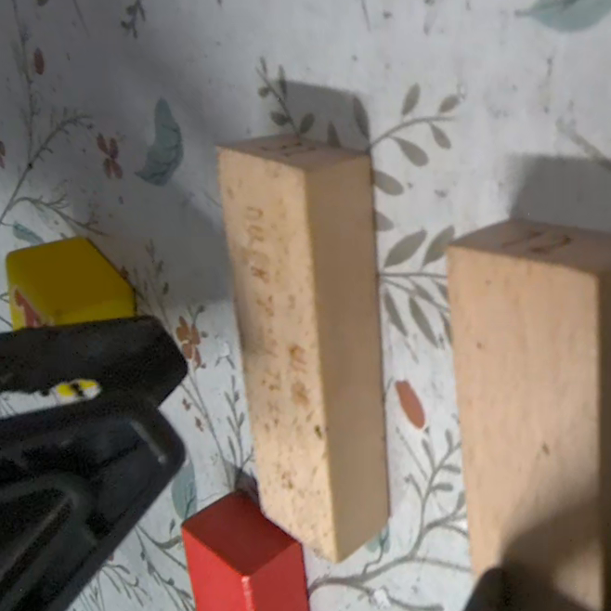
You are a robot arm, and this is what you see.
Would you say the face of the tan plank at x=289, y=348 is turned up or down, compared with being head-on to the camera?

Down.

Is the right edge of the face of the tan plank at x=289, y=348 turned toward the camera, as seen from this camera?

Yes.

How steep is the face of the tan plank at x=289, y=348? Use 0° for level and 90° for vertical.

1°.

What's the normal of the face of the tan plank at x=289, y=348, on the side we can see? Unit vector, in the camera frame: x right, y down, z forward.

[-0.79, 0.31, -0.52]

